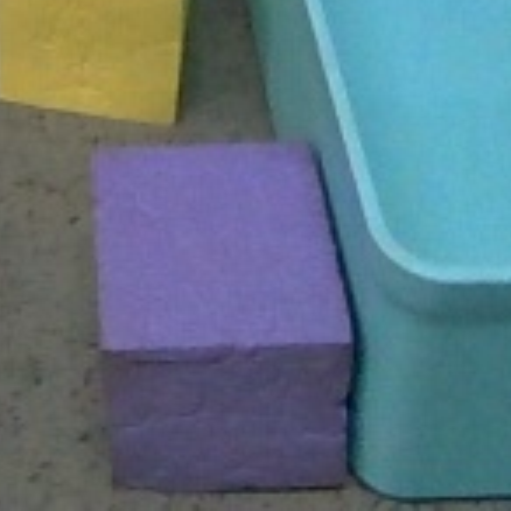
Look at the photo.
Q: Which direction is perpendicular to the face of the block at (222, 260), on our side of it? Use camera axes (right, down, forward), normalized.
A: [0.11, -0.58, -0.81]
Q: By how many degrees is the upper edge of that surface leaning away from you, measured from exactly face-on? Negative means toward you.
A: 36
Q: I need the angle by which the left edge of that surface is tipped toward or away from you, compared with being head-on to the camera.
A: Toward by 7°
